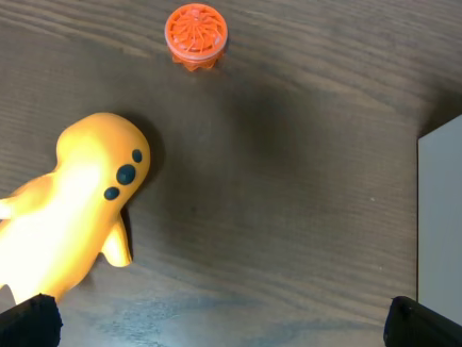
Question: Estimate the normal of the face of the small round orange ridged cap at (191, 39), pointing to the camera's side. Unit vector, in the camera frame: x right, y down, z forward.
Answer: (0.11, -0.16, -0.98)

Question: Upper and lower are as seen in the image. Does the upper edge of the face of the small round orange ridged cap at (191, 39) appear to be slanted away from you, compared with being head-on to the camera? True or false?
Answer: True

